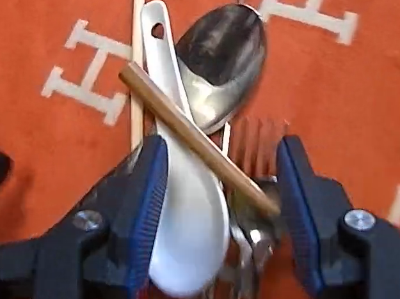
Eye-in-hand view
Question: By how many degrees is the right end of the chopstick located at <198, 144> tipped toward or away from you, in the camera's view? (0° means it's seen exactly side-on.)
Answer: 11 degrees toward me

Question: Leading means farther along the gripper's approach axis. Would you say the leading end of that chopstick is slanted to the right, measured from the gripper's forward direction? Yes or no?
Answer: no

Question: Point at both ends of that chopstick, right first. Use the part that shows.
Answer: <276, 217> and <123, 67>

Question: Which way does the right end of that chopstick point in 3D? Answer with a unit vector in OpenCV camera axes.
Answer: [0.70, 0.70, -0.16]

